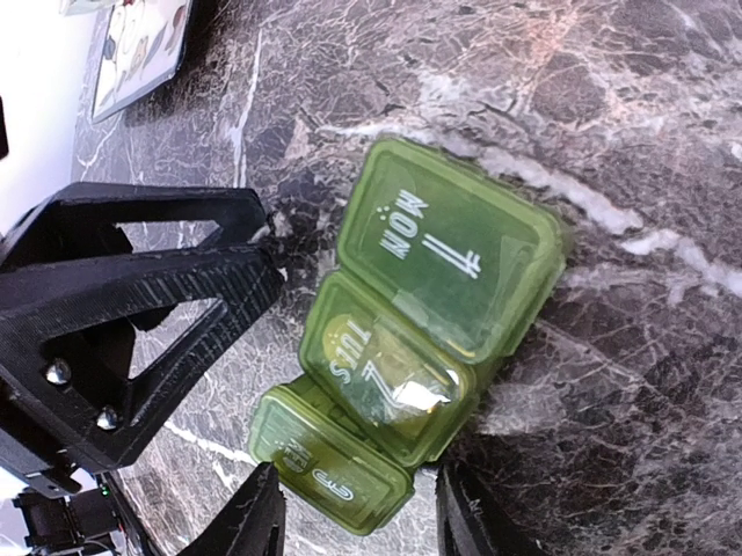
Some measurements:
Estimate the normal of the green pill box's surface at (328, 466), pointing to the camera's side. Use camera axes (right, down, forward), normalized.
(-0.46, 0.11, -0.88)
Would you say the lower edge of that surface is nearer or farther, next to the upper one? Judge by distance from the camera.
farther
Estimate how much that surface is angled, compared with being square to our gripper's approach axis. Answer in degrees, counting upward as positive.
18
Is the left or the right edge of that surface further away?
the left edge
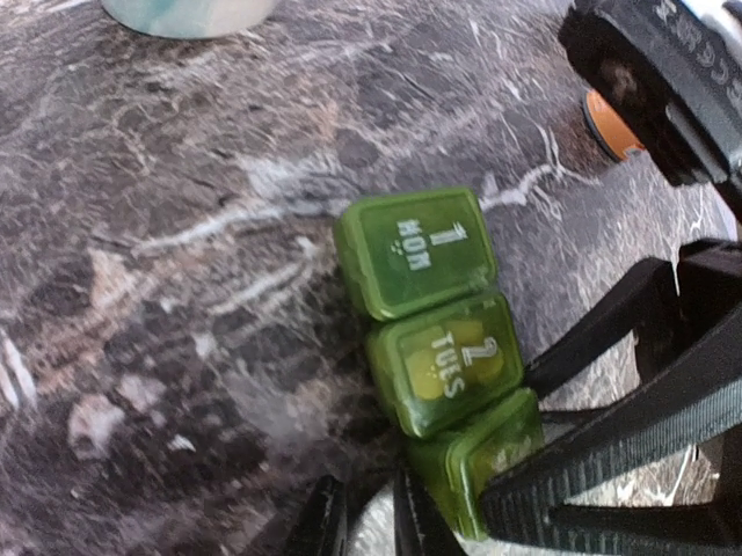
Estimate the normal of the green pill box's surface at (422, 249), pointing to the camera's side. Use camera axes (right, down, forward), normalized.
(0.42, -0.20, -0.89)
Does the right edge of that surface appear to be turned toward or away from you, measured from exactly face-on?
away from me
